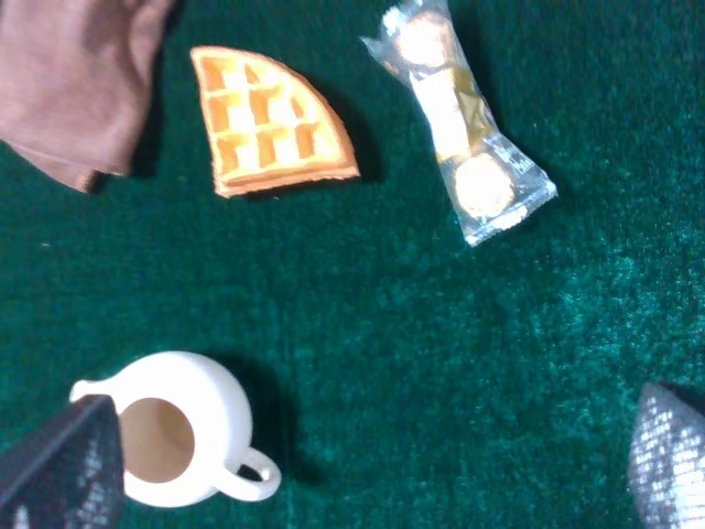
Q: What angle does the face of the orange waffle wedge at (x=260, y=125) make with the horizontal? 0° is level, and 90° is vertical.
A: 3°
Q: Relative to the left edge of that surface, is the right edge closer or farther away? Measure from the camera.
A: closer
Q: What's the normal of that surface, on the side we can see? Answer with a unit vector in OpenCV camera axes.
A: [-0.18, 0.07, -0.98]
